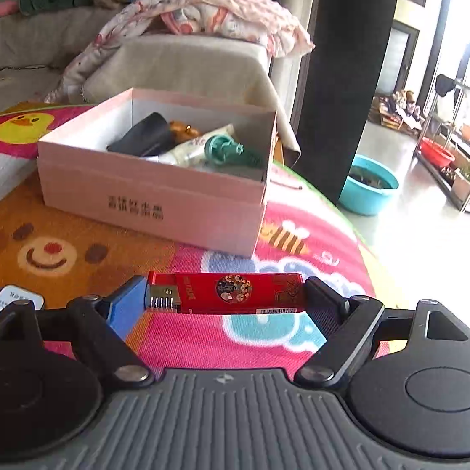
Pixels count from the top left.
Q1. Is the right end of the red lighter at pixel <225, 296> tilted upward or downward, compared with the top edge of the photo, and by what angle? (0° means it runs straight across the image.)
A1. downward by 1°

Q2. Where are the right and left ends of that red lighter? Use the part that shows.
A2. <304, 296> and <146, 292>

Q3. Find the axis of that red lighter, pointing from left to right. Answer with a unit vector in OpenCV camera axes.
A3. [1.00, 0.02, 0.01]

